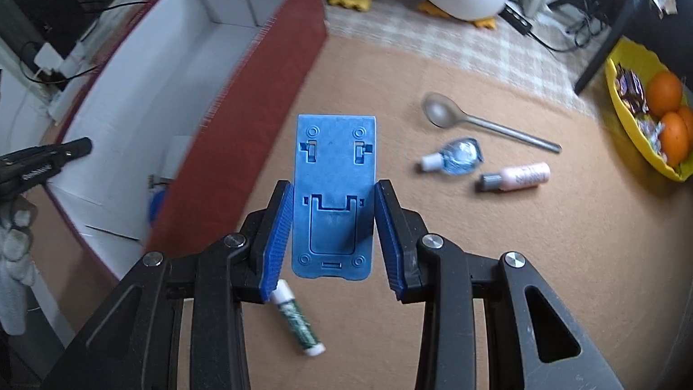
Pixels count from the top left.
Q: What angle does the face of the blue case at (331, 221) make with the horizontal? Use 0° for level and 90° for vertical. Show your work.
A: Normal (right, down, forward): (0.04, 0.10, -0.99)
Up: (-0.05, -0.23, -0.97)
Result: 20°.
